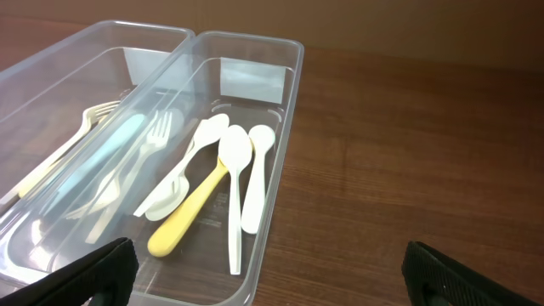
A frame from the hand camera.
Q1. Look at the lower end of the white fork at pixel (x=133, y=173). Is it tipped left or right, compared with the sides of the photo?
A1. Left.

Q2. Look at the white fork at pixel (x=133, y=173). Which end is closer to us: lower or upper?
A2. The lower end.

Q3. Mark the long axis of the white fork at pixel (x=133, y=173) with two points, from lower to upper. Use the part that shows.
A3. (x=88, y=243) and (x=172, y=113)

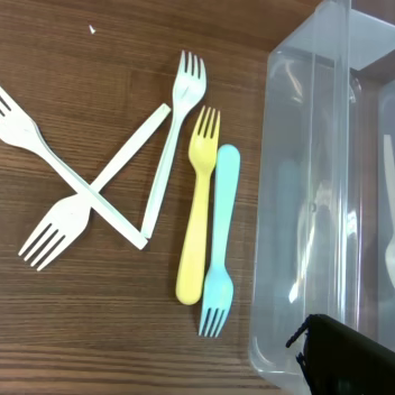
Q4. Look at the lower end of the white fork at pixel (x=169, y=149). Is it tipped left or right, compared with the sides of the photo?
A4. Left.

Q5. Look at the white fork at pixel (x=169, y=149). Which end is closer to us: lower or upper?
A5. The lower end.

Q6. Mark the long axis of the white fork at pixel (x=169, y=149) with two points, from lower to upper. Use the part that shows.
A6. (x=143, y=237) and (x=197, y=54)

